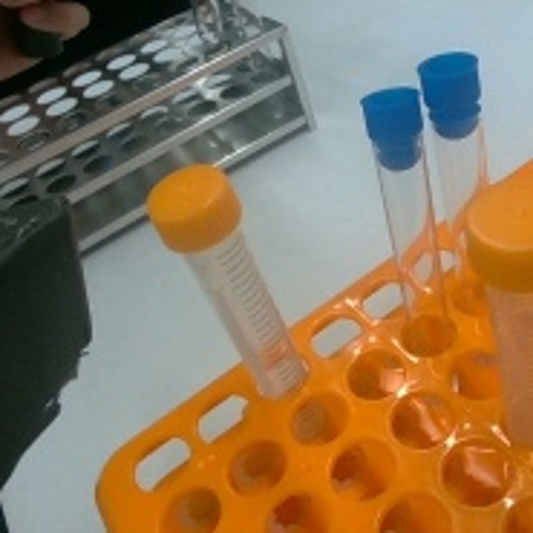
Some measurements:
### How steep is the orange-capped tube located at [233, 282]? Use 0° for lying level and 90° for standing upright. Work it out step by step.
Ends: upper [178, 171]; lower [288, 393]
Axis, lower to upper (right, down, forward): x=-0.28, y=-0.66, z=-0.70
Up: x=-0.31, y=-0.70, z=-0.64
Result: 85°

